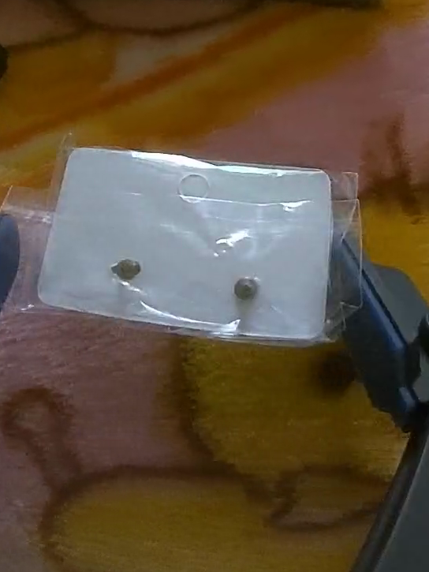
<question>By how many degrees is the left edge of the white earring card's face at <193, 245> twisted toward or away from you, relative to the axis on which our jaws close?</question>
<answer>away by 3 degrees</answer>
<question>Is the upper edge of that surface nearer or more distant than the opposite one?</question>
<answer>more distant</answer>
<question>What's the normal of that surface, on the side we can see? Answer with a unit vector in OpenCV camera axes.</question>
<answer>(0.04, -0.17, -0.98)</answer>
